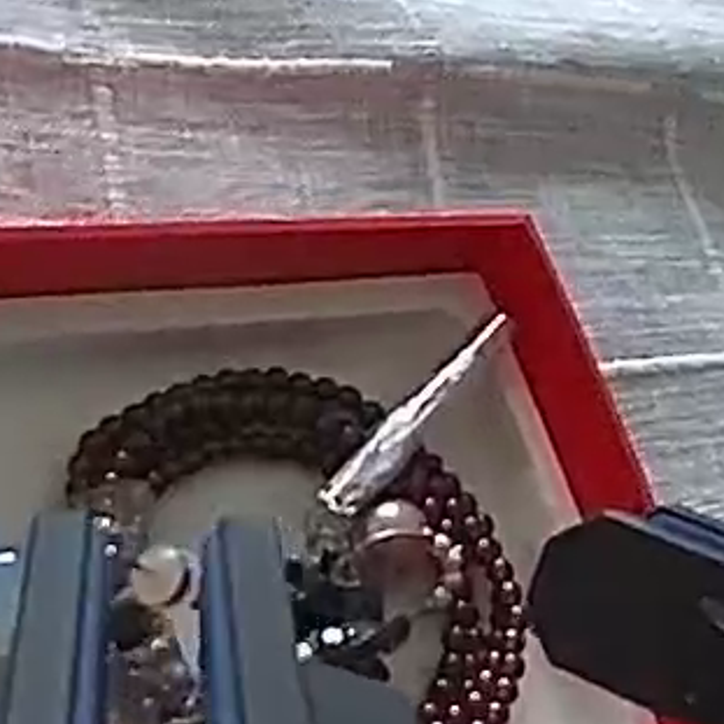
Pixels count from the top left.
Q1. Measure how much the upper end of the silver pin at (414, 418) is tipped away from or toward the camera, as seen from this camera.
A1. Away from the camera by 37°

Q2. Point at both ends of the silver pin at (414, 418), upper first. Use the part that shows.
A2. (502, 318) and (324, 518)

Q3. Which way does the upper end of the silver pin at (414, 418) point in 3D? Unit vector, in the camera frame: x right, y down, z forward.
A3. [0.55, -0.58, 0.60]

